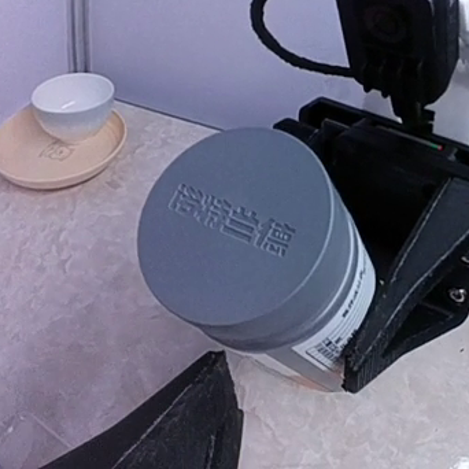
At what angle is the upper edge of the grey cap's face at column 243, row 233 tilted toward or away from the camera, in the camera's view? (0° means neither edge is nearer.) Away from the camera by 22 degrees
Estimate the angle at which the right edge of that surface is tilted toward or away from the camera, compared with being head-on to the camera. Toward the camera by 26 degrees
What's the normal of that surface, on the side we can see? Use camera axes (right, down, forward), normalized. (-0.43, -0.34, -0.84)
